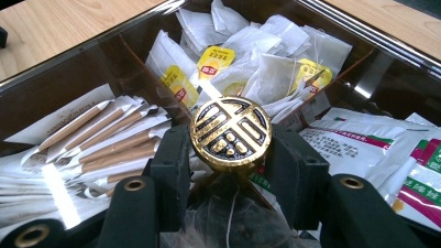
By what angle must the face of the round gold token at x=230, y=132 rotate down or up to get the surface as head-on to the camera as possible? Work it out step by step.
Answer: Normal (right, down, forward): [-0.06, -0.41, -0.91]
Result: Turn it down by 22 degrees.
